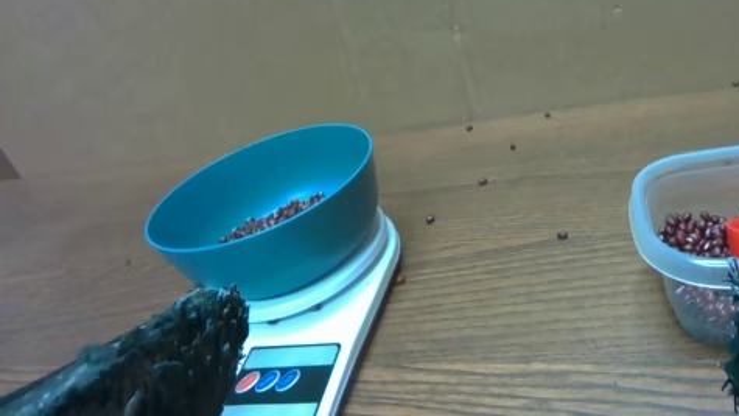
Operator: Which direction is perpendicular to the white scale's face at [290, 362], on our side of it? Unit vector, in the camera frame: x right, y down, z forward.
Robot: x=-0.33, y=-0.77, z=-0.56
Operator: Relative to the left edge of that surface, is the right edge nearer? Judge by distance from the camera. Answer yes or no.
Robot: yes
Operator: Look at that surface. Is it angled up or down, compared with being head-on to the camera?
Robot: up
